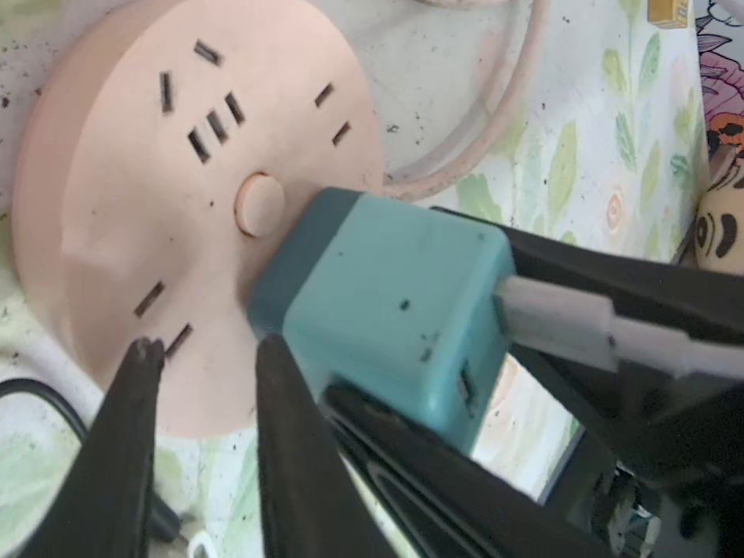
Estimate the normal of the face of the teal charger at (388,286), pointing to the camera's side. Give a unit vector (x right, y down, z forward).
x=-0.19, y=-0.61, z=-0.77
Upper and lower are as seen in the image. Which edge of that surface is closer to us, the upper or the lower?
The lower edge.
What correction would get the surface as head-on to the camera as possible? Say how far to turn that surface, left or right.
Turn it 13 deg right.
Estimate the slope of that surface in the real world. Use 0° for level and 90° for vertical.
81 deg.
